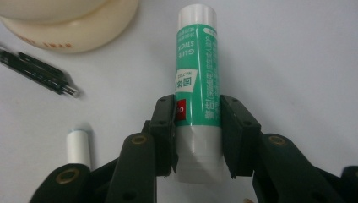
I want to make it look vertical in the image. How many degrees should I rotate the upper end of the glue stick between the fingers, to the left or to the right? turn it right by 1 degree
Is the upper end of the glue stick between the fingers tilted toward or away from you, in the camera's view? away
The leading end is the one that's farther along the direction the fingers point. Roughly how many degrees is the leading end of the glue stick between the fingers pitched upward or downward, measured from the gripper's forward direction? up by 63 degrees
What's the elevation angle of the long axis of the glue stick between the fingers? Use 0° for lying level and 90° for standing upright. 8 degrees
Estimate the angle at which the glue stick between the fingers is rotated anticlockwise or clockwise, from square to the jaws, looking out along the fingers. 0 degrees
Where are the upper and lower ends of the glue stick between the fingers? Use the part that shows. <196, 4> and <198, 183>
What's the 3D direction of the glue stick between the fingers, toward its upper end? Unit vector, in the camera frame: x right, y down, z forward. (0.00, -0.99, 0.15)
